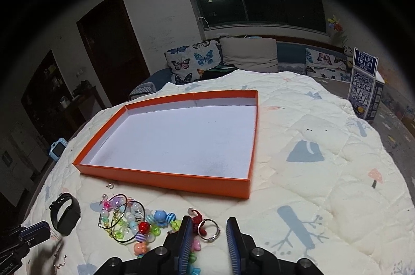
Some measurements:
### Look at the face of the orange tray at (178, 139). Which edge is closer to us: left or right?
The right edge

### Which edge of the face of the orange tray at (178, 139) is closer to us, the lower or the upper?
The lower edge

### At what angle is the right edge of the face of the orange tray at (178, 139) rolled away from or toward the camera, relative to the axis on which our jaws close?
Toward the camera by 11°

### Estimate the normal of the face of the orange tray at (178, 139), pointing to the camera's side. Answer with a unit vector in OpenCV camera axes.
x=-0.19, y=-0.78, z=-0.60

